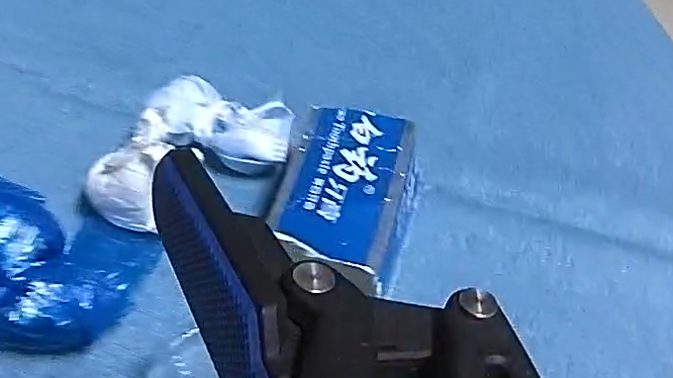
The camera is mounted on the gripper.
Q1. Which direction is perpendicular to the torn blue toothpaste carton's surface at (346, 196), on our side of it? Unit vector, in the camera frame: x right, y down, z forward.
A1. x=0.12, y=-0.59, z=-0.80

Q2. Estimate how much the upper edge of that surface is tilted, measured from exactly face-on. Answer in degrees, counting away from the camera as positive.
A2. 36

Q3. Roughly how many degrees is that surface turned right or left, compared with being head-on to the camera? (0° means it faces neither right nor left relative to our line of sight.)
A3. 10° right

